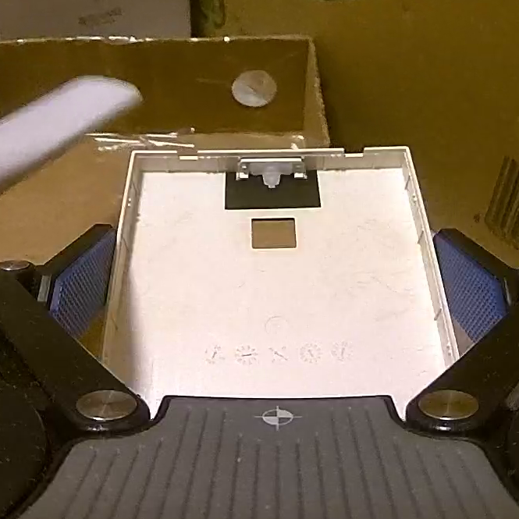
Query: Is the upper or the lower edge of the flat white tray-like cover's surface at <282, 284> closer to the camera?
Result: The lower edge.
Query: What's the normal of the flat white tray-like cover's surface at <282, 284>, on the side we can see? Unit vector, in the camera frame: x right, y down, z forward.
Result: [-0.02, -0.52, -0.86]
